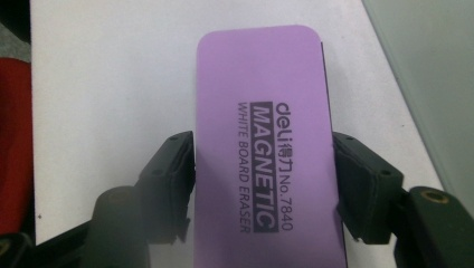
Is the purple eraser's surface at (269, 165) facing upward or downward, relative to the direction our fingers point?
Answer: up
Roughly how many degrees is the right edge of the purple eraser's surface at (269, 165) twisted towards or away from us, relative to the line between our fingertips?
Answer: towards by 6°
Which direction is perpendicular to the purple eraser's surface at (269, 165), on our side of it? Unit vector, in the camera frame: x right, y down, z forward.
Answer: x=-0.09, y=-0.19, z=-0.98
